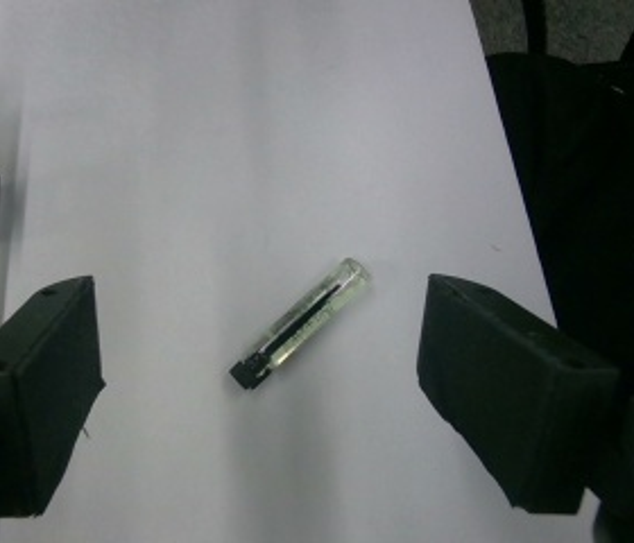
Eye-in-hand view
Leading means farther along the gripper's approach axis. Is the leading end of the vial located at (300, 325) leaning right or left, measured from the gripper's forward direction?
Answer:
right
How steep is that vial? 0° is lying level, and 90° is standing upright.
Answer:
2 deg
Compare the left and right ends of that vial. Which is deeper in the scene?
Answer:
right
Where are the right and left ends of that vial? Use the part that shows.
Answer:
(361, 265) and (239, 383)
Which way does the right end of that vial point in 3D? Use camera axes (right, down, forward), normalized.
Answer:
(0.69, -0.67, 0.29)
